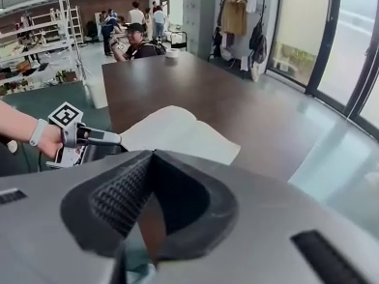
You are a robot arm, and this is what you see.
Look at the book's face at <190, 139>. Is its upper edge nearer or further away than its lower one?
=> Further away
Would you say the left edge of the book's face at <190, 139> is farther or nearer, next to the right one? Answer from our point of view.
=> Nearer
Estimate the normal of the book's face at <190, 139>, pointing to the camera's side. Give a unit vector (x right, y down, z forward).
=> [0.16, -0.60, -0.79]
